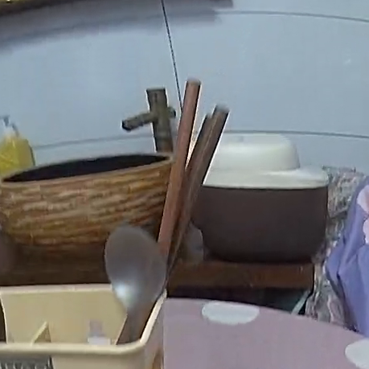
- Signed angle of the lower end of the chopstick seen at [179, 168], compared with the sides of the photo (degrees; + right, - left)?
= -10
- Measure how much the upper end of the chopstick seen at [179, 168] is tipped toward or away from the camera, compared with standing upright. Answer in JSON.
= {"direction": "away", "degrees": 18}
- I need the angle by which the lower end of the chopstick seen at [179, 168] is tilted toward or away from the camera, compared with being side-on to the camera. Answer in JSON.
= {"direction": "toward", "degrees": 11}
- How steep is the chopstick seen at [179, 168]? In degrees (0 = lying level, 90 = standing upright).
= 66 degrees
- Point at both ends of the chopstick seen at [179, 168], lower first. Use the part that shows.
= [162, 257] and [193, 79]
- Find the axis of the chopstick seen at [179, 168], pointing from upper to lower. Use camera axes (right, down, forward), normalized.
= x=-0.20, y=0.97, z=-0.15
